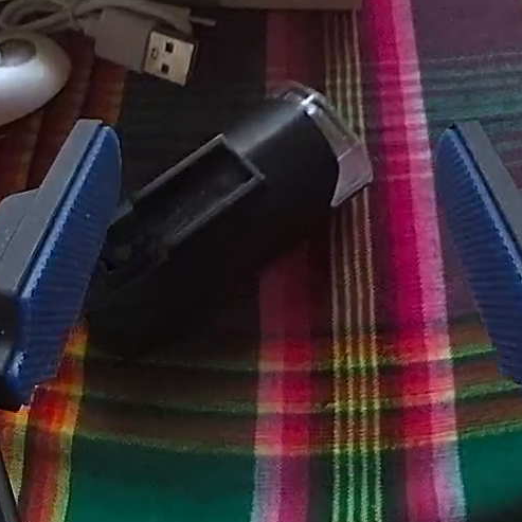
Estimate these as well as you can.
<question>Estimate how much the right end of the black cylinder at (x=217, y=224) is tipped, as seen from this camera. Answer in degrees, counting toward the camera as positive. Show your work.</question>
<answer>Ends: right (x=340, y=113); left (x=90, y=329)
Axis, left to right (right, down, forward): [0.73, -0.68, 0.08]
Result: -4</answer>
